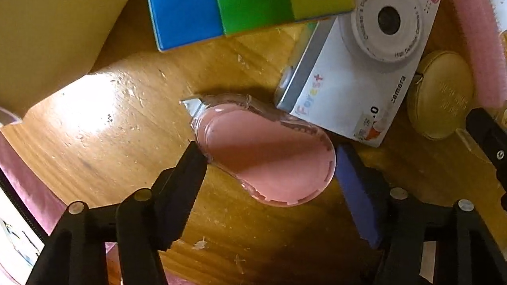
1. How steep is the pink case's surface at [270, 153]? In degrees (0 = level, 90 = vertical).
1 degree
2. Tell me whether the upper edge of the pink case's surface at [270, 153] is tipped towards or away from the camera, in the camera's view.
towards
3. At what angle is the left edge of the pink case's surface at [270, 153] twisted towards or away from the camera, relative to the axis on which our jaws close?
4 degrees towards
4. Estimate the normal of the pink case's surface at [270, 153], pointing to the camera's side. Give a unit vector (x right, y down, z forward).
[0.02, 0.41, -0.91]
